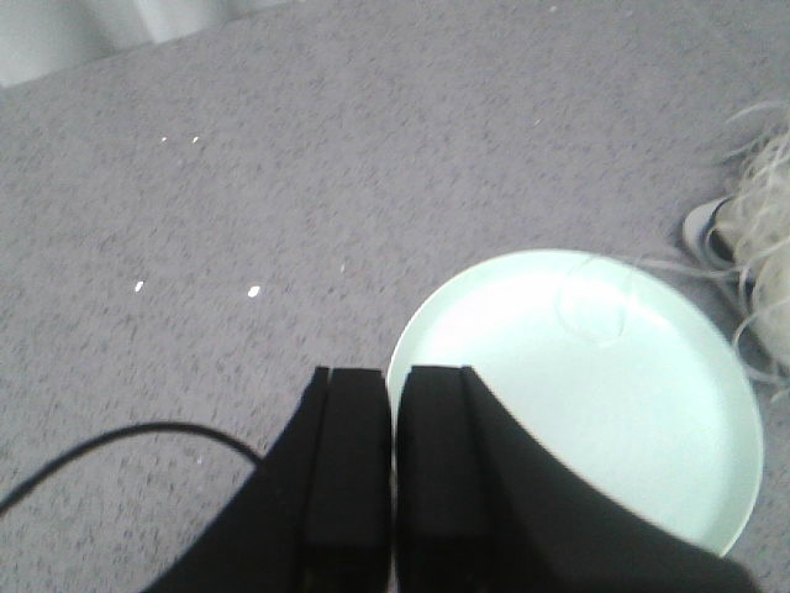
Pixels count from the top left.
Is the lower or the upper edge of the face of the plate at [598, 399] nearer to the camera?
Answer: Lower
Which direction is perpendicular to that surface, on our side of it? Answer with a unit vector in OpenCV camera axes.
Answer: x=-0.08, y=-0.44, z=-0.90
